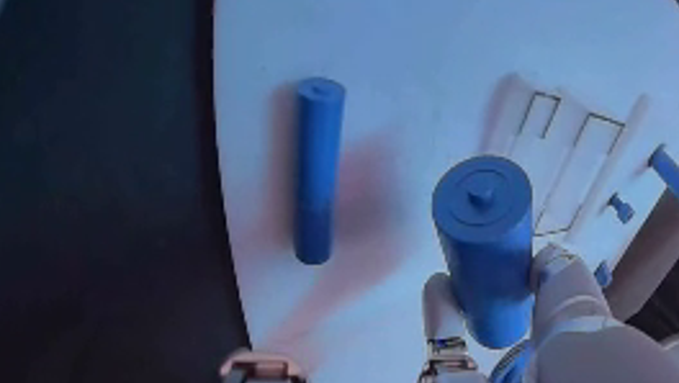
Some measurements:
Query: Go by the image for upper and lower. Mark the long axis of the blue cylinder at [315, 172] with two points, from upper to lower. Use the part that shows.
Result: [324, 79] and [311, 263]
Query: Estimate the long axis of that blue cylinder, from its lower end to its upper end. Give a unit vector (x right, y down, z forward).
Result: x=0.09, y=-0.84, z=-0.54
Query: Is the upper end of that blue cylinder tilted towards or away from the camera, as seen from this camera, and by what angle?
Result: 32 deg towards.
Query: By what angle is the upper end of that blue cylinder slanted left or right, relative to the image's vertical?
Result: 4 deg right.
